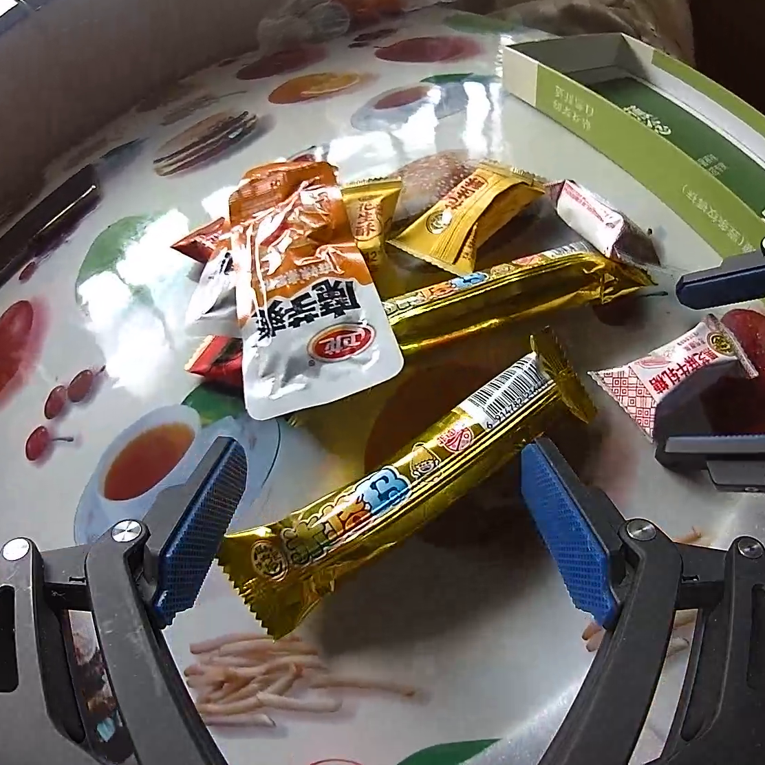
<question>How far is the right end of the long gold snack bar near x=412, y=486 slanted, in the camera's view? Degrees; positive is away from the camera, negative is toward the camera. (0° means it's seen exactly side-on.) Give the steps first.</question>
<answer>Ends: right x=570, y=356; left x=241, y=596
Axis, left to right (right, down, forward): [0.81, -0.56, 0.17]
Result: 6</answer>
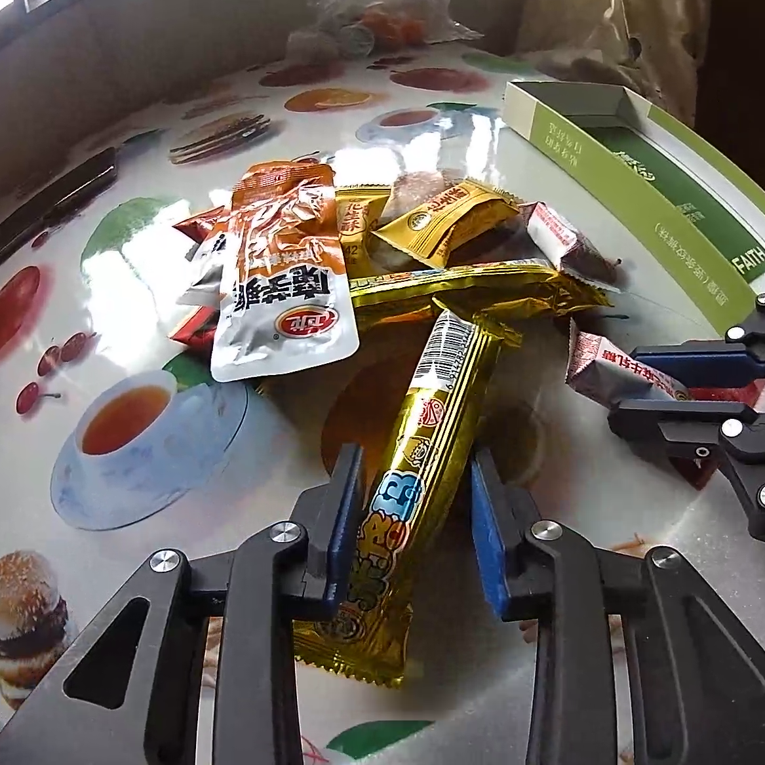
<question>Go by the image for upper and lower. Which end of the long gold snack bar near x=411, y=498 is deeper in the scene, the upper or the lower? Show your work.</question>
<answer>Ends: lower x=346, y=678; upper x=469, y=312
Axis, upper to lower (right, down, forward): [-0.34, 0.86, -0.38]
Result: Upper</answer>
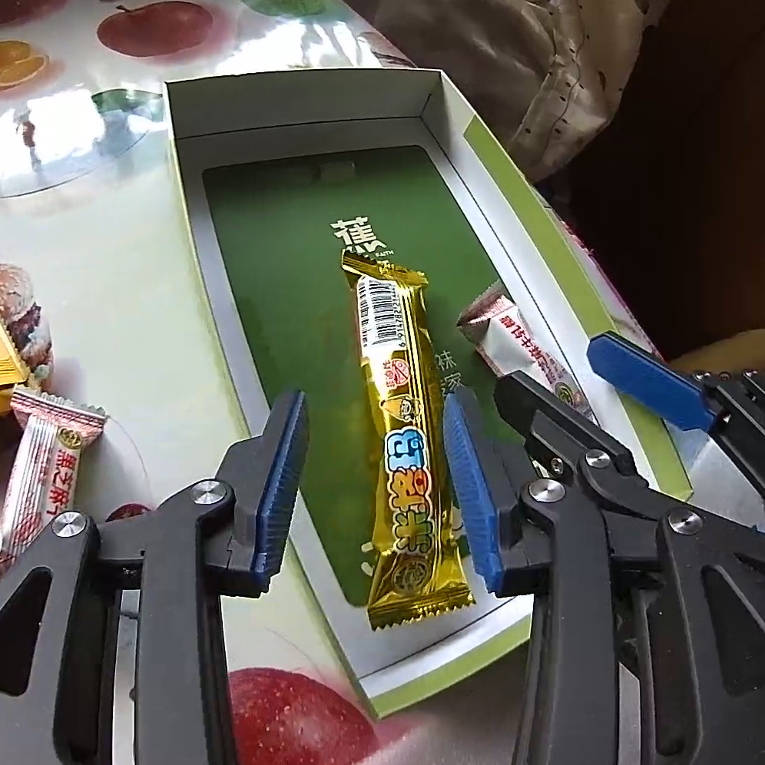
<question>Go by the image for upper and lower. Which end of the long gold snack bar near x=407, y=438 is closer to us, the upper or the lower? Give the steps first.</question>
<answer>Ends: upper x=389, y=248; lower x=422, y=626
Axis, lower to upper (right, down, forward): [-0.07, -0.96, 0.28]
Result: Lower</answer>
